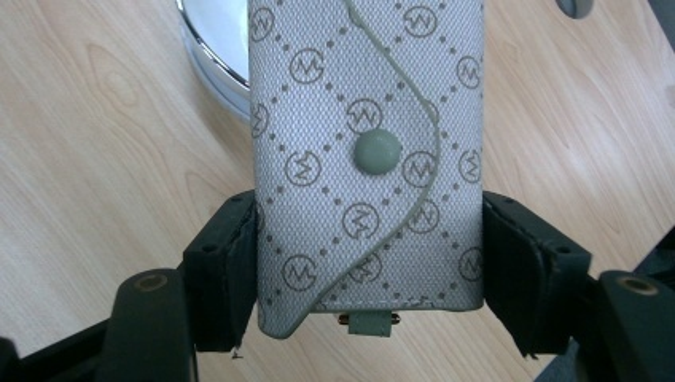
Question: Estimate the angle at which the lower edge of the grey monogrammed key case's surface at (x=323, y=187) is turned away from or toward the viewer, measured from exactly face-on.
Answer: 3° away

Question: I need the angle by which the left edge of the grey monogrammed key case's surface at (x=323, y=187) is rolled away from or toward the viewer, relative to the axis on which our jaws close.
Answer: 1° toward

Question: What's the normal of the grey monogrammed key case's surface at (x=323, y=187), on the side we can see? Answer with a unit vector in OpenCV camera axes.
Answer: (0.02, 0.07, -1.00)

